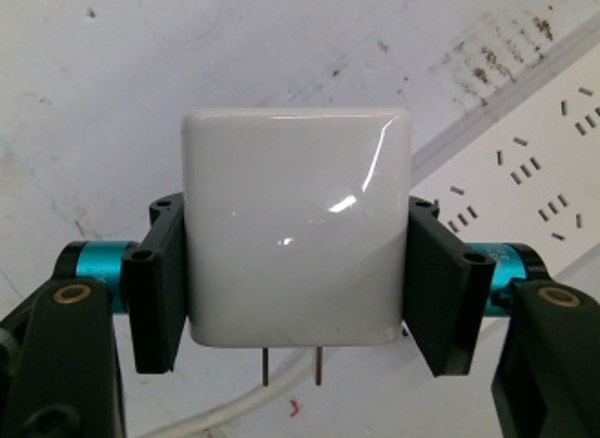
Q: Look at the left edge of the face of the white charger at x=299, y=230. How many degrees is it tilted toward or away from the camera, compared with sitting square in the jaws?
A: 0 deg
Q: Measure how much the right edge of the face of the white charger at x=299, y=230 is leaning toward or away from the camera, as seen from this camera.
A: 6 deg away
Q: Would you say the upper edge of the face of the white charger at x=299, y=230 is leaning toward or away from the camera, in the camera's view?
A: Toward
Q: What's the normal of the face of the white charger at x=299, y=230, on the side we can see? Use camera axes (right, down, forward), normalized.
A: [0.11, 0.16, -0.98]
